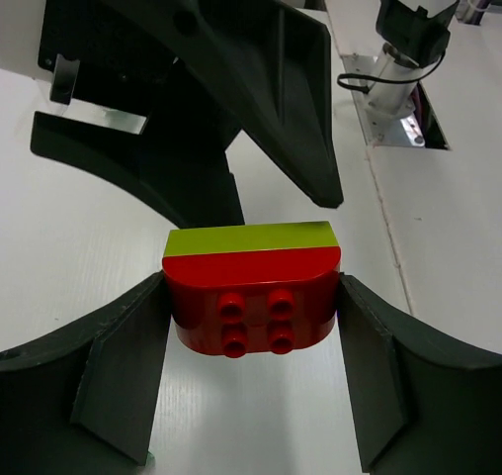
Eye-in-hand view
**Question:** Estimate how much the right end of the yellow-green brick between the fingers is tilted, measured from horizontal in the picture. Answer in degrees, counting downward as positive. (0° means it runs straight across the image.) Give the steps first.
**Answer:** Ends: right (337, 232); left (162, 246)
Result: -5

